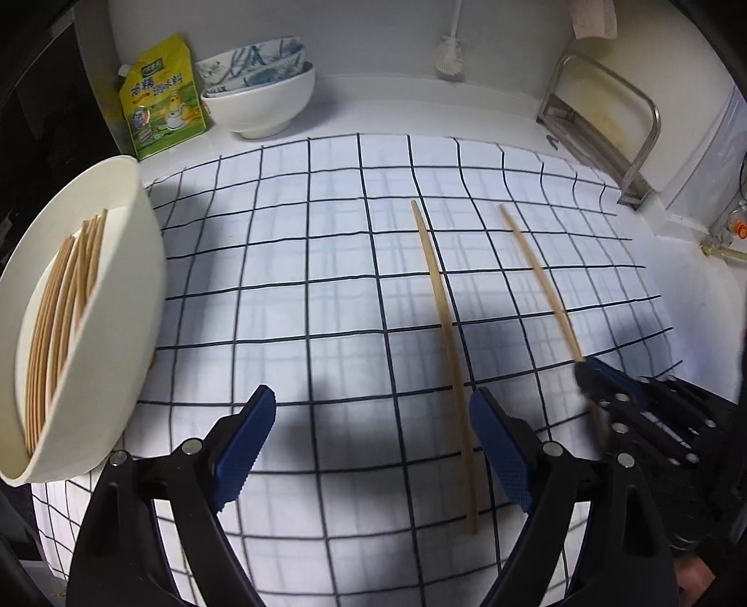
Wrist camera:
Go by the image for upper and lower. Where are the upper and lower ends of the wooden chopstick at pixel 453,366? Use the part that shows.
415,199 and 474,533

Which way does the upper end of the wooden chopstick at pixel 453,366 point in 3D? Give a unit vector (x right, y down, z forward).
x=-0.09, y=-0.88, z=0.46

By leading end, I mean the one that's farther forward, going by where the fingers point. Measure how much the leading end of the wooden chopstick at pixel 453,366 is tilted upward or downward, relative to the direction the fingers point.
up by 49°

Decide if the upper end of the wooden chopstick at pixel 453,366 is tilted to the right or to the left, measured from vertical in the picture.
left

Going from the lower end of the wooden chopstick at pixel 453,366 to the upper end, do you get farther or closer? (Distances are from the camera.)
farther

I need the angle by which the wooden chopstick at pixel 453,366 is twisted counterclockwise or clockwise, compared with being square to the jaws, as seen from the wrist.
CCW by 7°

